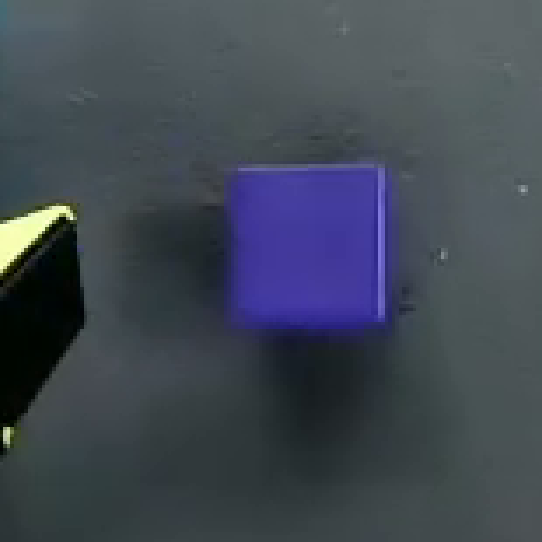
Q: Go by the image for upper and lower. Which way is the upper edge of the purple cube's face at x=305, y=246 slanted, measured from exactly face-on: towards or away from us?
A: Away.
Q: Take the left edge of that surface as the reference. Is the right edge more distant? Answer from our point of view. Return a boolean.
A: False
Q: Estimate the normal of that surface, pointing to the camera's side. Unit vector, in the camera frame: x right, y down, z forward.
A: [-0.20, -0.13, -0.97]
